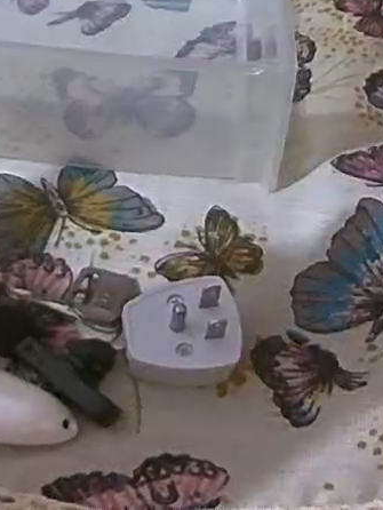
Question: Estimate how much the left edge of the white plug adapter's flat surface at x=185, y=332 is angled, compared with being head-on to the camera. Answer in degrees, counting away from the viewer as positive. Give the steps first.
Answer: Normal (right, down, forward): x=-0.09, y=-0.25, z=-0.96
Result: 5

